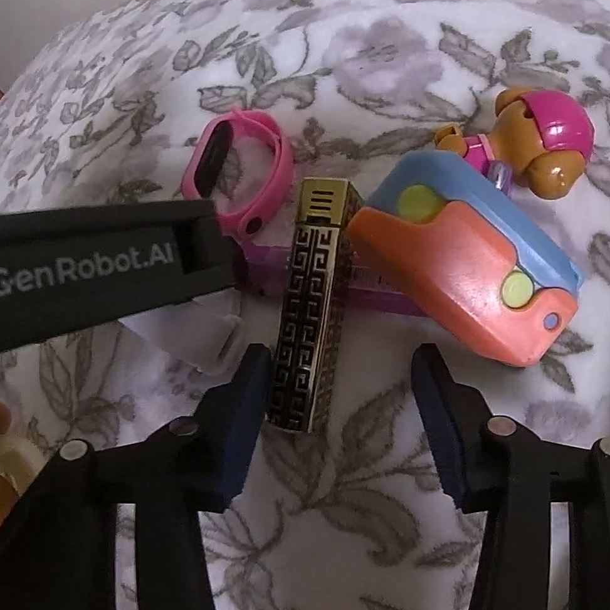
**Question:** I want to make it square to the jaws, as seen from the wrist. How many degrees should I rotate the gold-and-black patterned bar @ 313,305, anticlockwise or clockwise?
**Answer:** Turn it anticlockwise by 8°

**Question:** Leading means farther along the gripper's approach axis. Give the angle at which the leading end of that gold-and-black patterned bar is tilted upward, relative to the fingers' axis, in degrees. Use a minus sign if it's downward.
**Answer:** 68

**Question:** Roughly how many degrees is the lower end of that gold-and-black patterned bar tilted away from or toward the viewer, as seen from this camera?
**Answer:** Away from the viewer by 2°

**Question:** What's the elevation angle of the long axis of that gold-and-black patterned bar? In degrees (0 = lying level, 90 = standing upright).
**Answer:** 16°

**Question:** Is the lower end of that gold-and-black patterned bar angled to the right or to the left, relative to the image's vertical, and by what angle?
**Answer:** To the left by 8°

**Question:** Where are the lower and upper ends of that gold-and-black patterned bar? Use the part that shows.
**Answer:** 296,432 and 331,177

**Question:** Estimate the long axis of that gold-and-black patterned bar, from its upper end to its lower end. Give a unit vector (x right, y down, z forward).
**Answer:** [-0.14, 0.99, 0.03]

